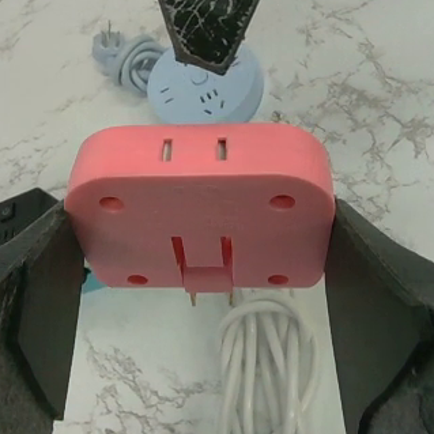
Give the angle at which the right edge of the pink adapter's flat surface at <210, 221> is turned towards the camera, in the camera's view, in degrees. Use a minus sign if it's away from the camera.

2

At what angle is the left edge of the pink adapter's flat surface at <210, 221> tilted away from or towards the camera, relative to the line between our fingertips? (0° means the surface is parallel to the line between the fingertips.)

away from the camera by 1°

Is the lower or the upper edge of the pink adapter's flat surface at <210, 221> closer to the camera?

the upper edge

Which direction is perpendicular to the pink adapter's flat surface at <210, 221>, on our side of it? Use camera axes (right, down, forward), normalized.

[-0.01, 0.80, -0.60]

